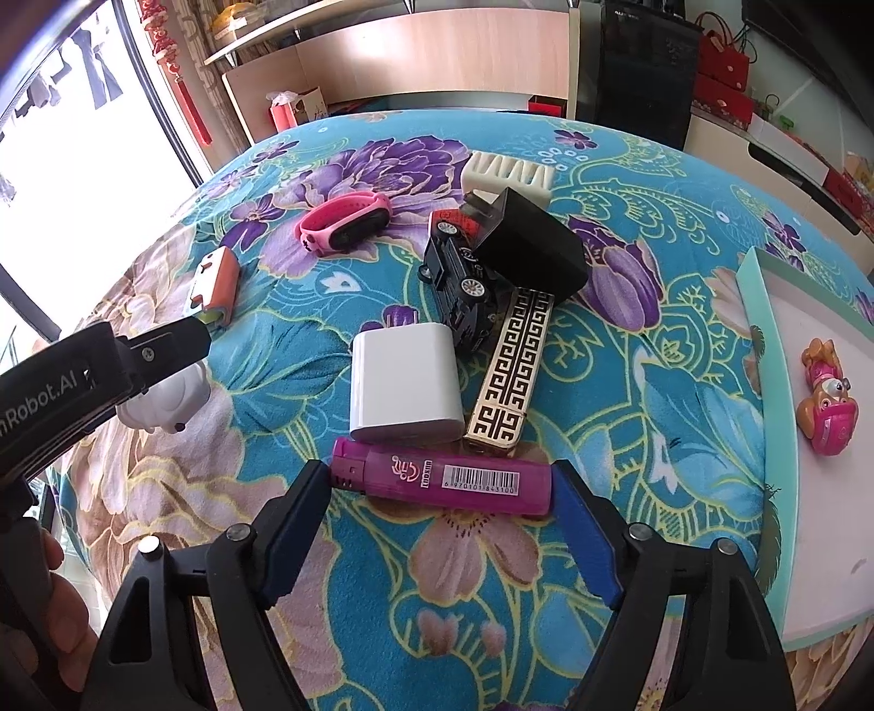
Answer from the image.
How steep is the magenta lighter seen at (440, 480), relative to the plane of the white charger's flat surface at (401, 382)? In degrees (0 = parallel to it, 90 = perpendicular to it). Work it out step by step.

Ends: left (330, 462); right (551, 490)
Axis, right to left (right, down, forward): [-0.99, -0.09, 0.13]
Other normal: [-0.09, -0.51, -0.85]
Result: 2°

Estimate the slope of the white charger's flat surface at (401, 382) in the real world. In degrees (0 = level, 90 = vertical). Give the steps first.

Normal (right, down, forward): [-0.09, -0.51, -0.85]
Up: [-0.11, -0.53, -0.84]
Result: 2°

